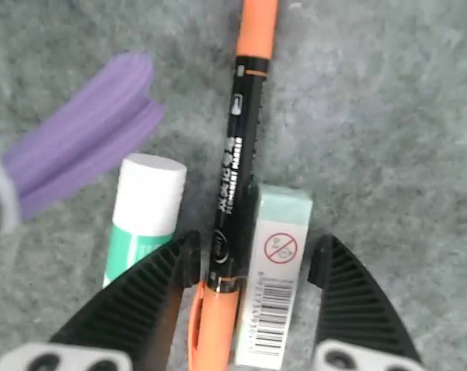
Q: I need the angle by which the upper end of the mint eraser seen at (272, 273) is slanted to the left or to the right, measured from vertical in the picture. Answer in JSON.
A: {"direction": "right", "degrees": 9}
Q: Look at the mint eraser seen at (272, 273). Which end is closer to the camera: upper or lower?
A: Upper
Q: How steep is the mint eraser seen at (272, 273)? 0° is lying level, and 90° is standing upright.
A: 1 degree
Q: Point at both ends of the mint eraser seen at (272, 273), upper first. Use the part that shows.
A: (286, 187) and (256, 370)
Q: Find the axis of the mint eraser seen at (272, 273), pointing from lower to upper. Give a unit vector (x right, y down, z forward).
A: [0.13, -0.97, -0.21]
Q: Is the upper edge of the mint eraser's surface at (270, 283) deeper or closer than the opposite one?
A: Closer
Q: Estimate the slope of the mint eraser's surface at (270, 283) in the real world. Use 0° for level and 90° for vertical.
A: 2 degrees
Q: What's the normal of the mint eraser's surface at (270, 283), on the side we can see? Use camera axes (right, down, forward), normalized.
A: [-0.03, 0.21, -0.98]
